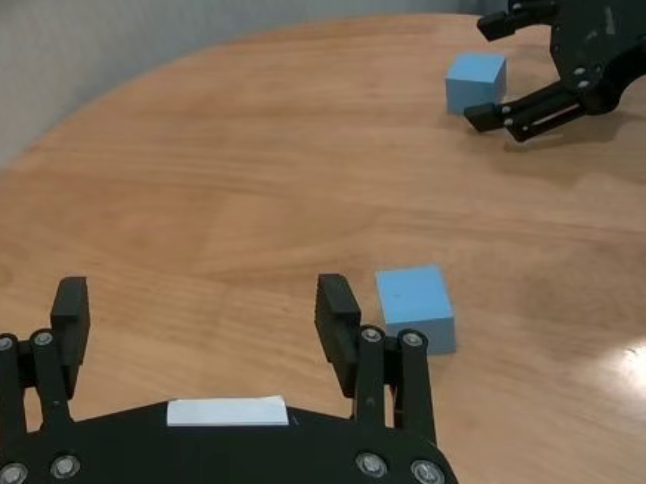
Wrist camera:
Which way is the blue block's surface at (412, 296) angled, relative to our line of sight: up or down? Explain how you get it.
Normal (right, down, forward): (-0.18, -0.67, -0.72)
Result: up

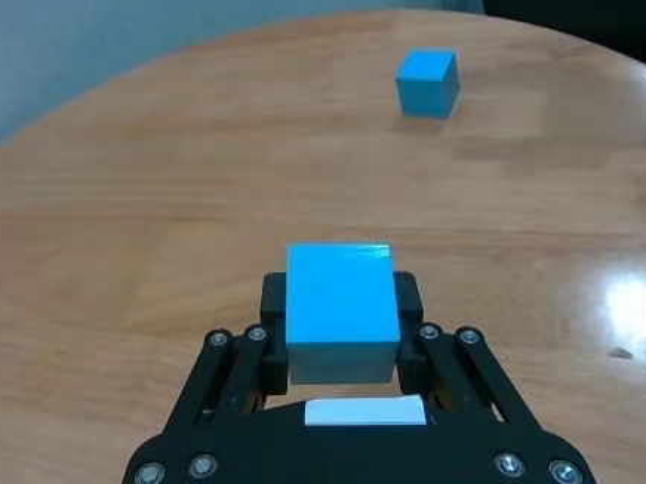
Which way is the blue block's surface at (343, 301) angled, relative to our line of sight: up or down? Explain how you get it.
Normal (right, down, forward): (-0.02, -0.64, -0.77)
Result: up

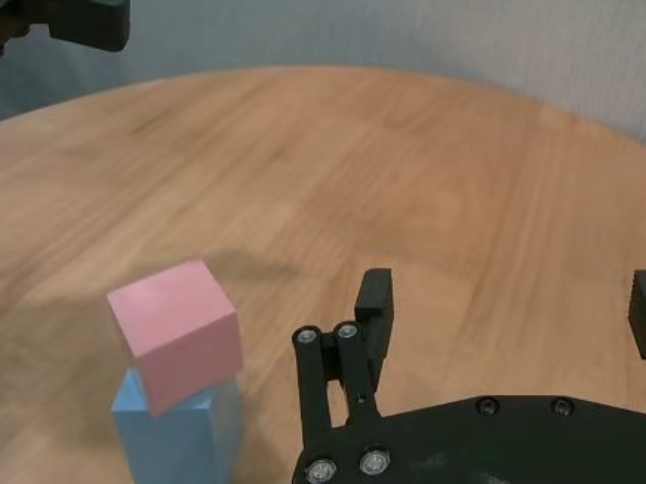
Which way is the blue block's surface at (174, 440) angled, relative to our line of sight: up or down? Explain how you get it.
Normal (right, down, forward): (-0.08, 0.69, -0.72)
Result: down

